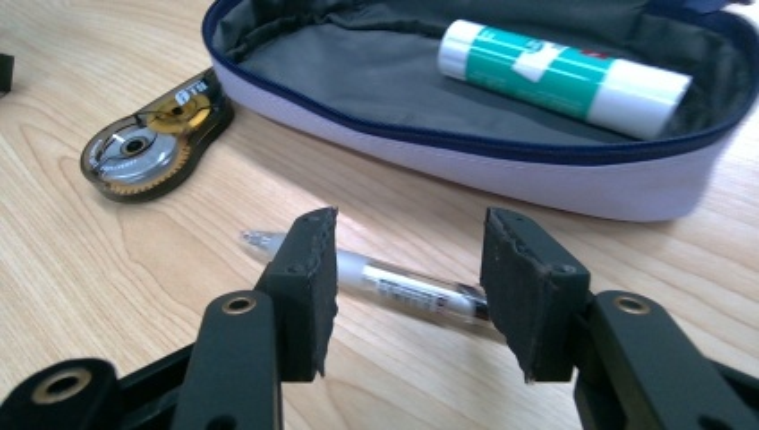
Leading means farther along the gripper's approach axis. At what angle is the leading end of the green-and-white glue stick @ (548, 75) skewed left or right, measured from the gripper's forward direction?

55° left

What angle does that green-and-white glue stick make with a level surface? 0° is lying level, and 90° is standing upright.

0°

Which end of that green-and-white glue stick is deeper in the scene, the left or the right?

the left end

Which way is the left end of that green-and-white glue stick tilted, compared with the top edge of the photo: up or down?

up

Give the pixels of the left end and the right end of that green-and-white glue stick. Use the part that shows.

(441, 41) and (672, 116)

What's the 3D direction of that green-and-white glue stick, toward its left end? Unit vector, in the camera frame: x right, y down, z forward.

[-0.78, -0.46, 0.42]

